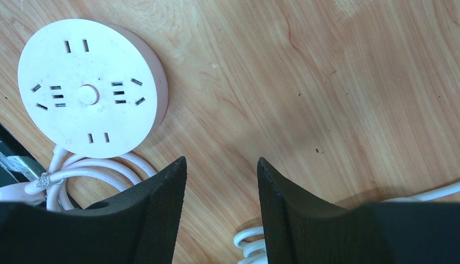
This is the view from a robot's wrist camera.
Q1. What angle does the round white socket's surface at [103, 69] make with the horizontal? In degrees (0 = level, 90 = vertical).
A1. 0 deg

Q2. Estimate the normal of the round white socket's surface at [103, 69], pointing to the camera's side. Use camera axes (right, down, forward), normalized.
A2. (-0.03, 0.31, -0.95)

